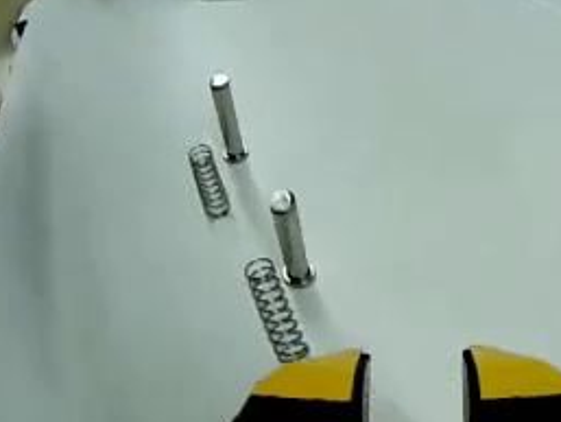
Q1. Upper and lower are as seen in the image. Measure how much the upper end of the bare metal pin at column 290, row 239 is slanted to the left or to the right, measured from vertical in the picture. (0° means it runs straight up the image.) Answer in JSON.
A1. {"direction": "left", "degrees": 12}

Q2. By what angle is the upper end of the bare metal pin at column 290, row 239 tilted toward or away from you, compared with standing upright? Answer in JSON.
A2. {"direction": "away", "degrees": 1}

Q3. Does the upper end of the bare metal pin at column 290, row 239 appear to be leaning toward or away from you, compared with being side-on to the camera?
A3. Toward

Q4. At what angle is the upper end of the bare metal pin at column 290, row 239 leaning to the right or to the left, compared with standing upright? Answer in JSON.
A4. {"direction": "none", "degrees": 0}

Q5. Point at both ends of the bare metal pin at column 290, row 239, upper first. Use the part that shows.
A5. column 281, row 190 and column 301, row 287

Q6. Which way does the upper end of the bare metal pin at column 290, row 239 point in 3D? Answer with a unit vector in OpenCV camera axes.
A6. [-0.13, -0.65, -0.74]

